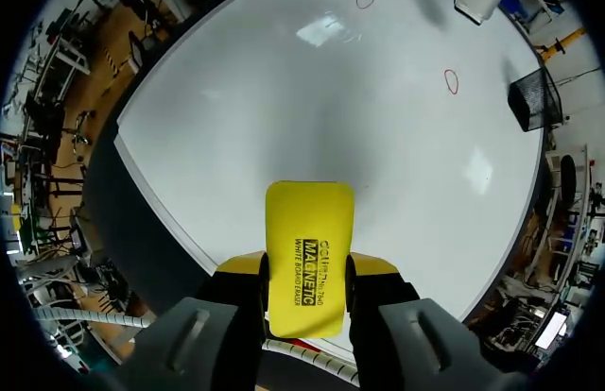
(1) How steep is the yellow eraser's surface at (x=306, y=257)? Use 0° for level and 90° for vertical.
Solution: 3 degrees.
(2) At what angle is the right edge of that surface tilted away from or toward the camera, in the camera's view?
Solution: Away by 2 degrees.
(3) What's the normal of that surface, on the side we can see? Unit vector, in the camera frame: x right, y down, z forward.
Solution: x=0.01, y=0.04, z=-1.00
